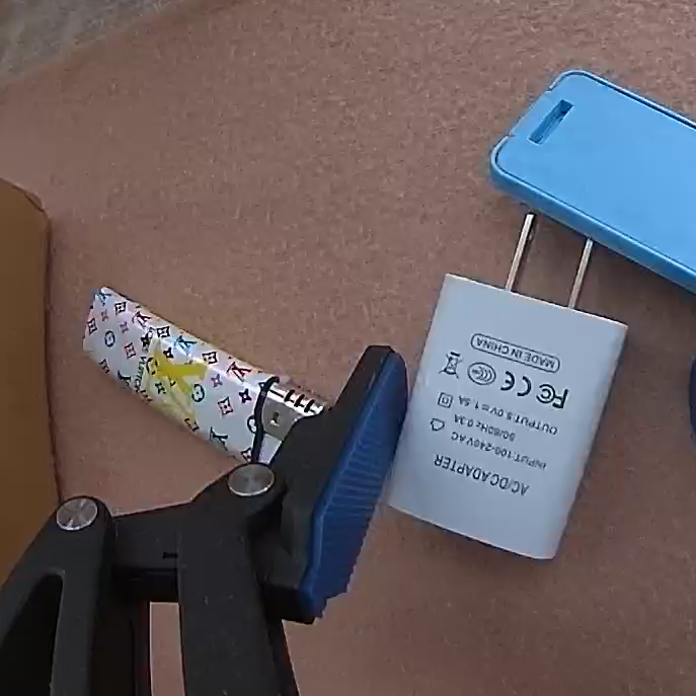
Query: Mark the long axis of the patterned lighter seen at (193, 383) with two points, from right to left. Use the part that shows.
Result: (308, 441) and (83, 316)
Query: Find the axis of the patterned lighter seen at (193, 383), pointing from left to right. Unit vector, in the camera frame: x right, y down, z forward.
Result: (0.85, 0.32, -0.42)
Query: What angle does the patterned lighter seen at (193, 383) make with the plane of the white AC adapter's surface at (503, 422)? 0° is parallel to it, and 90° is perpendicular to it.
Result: 1°.
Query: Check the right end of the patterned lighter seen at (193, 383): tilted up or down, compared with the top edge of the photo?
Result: Down.
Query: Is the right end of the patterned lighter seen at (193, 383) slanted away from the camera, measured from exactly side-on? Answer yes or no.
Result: No.
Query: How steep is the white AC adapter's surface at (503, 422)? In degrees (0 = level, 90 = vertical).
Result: 2°.
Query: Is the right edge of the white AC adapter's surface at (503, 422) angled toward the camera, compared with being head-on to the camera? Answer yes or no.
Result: Yes.
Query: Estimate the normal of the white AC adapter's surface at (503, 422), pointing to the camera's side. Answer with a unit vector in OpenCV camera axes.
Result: (-0.41, -0.03, -0.91)
